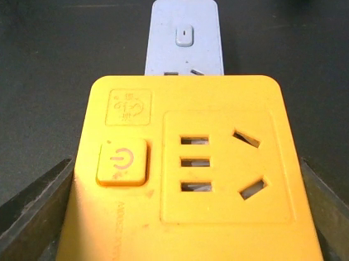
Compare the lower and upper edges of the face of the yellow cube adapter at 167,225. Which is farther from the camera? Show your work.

Normal (right, down, forward): (-0.01, -0.46, -0.89)
Result: Upper.

